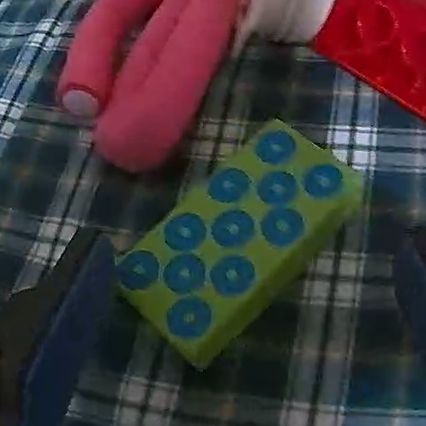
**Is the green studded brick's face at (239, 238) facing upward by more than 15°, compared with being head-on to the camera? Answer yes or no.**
Yes

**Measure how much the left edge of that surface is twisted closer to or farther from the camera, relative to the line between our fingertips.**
6° farther

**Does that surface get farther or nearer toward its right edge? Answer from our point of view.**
Nearer

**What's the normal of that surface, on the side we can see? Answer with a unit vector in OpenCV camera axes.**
x=-0.17, y=-0.44, z=-0.88

